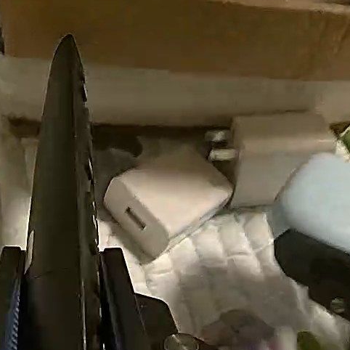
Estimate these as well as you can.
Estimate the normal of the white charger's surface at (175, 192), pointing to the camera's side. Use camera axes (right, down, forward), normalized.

(0.40, -0.63, -0.67)

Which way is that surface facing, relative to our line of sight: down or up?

Up

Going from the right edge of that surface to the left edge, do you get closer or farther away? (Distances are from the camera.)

Closer

